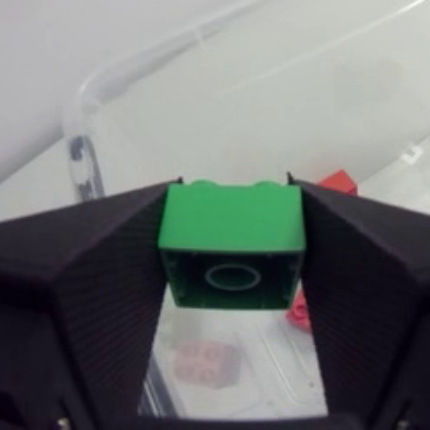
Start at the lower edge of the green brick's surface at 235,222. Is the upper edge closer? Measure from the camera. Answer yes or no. no
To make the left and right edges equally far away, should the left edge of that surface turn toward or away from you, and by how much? turn it toward me by 3°
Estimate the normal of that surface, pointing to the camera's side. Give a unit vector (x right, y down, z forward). [-0.09, -0.46, -0.88]
